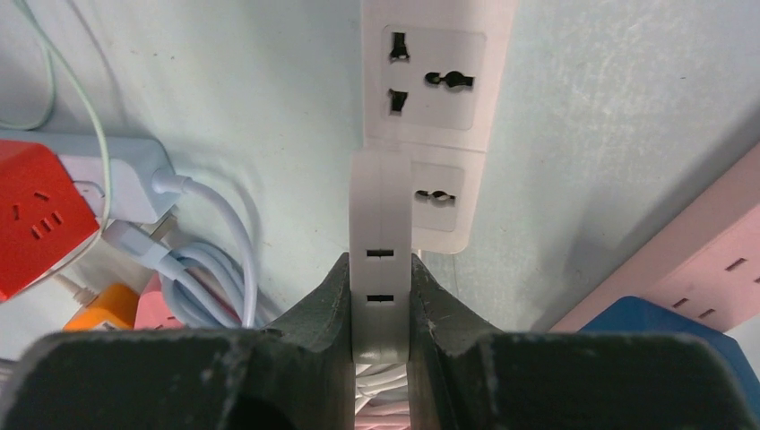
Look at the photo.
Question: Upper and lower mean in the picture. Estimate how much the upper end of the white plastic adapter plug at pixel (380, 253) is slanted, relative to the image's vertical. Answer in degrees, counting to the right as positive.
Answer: -1

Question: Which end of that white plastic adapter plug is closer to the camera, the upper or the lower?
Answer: Upper

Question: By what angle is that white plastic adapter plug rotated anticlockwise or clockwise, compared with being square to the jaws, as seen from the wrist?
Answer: 0 deg

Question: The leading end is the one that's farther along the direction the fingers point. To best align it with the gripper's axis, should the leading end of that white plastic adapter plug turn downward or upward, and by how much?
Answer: Turn it down by 59 deg

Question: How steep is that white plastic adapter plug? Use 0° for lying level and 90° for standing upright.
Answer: 18 deg

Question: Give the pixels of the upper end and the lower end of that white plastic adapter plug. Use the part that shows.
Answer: (379, 149) and (381, 362)

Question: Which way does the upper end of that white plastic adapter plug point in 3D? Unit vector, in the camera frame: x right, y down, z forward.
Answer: x=-0.01, y=-0.94, z=-0.34

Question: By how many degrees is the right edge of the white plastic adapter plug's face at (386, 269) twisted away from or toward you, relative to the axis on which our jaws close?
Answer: Away by 7 deg

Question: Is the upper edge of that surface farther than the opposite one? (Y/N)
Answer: N

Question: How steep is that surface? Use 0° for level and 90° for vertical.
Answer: 27 deg

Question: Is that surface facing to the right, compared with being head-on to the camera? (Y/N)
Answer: Y

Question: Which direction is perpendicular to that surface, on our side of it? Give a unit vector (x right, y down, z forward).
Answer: x=0.12, y=0.33, z=-0.94

